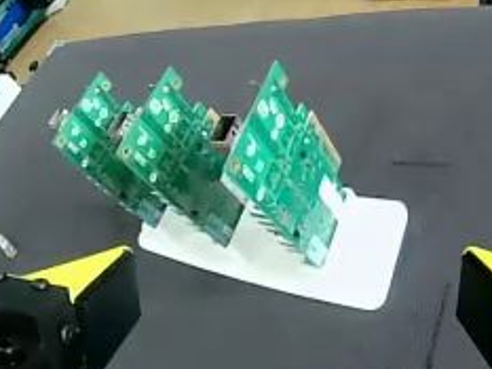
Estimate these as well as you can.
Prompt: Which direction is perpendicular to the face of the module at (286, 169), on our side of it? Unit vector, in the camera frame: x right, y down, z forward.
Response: (0.80, 0.09, -0.60)

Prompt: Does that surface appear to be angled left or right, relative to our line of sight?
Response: Right.

